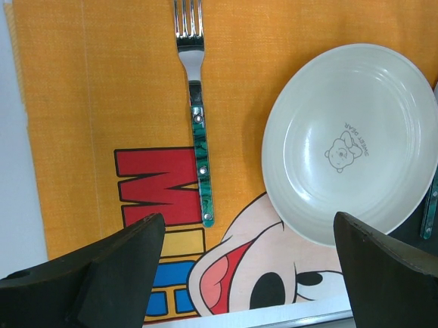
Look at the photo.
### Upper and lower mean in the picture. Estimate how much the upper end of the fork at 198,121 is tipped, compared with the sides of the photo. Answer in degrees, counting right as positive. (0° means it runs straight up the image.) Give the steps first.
Ends: upper 185,0; lower 209,227
Result: -6

